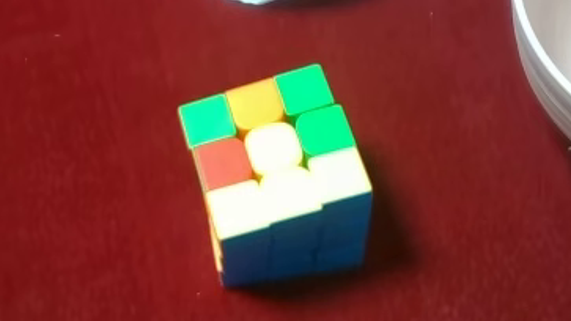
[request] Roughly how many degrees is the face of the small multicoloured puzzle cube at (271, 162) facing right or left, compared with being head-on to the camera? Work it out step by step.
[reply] Normal (right, down, forward): x=-0.03, y=-0.44, z=-0.90
Result: Left by 3°
